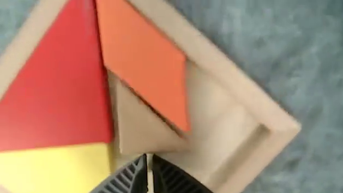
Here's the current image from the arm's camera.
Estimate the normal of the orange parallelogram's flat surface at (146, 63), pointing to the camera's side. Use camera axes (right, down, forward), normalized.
x=-0.03, y=0.03, z=-1.00
